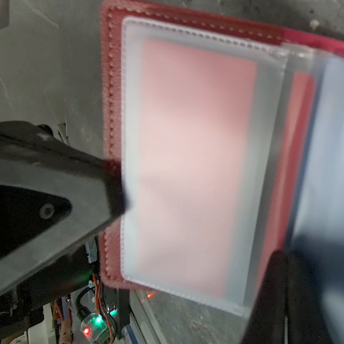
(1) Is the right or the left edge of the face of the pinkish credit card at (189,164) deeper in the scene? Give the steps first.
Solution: Normal (right, down, forward): [-0.56, 0.43, -0.71]
Result: Left.
